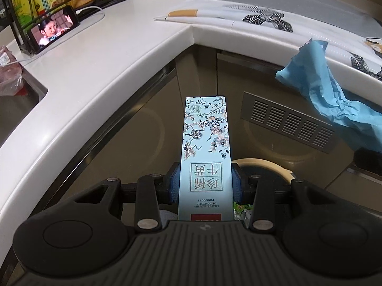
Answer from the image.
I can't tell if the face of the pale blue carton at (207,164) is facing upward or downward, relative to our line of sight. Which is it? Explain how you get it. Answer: Normal (right, down, forward): (-0.09, -0.56, -0.82)
Result: upward
